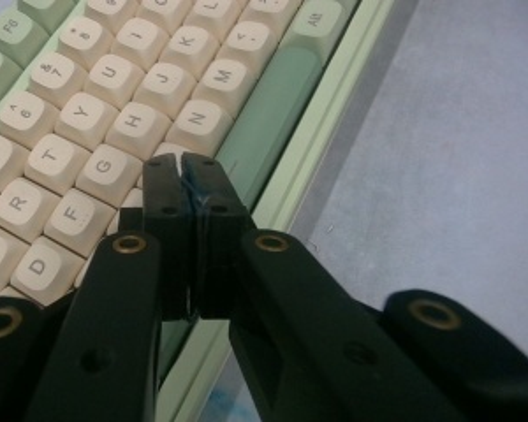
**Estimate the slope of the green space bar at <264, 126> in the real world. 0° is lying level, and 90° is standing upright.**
1 degree

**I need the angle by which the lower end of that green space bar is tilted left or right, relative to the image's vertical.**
Left by 29 degrees

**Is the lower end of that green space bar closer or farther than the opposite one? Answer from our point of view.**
Closer

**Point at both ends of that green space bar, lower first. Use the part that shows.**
<225, 194> and <307, 49>

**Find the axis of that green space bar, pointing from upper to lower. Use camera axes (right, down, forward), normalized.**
(-0.41, 0.82, -0.39)

